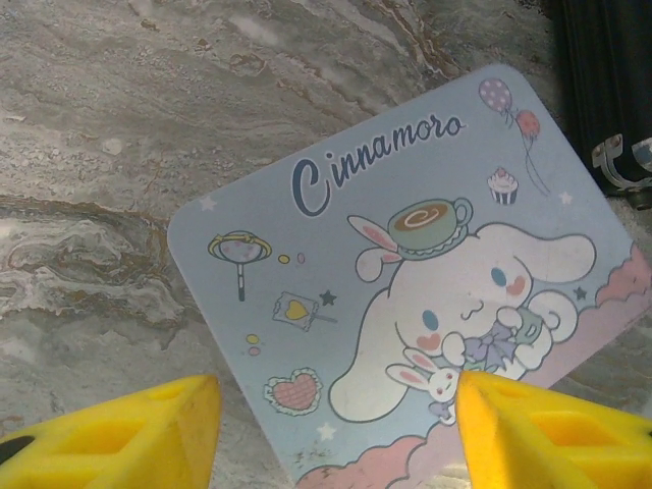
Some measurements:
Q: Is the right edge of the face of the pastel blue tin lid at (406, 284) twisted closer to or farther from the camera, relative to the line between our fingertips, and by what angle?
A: farther by 8 deg
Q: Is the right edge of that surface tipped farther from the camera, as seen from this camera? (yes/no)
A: yes
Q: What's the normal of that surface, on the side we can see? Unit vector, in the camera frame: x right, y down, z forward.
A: [0.12, -0.22, -0.97]
